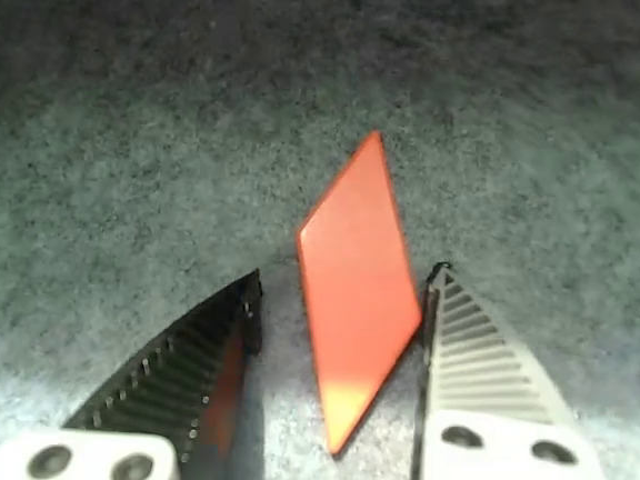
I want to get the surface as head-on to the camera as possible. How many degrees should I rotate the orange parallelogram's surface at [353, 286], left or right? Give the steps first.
Normal (right, down, forward): [0.04, -0.22, -0.97]
Result: turn it left by 6 degrees
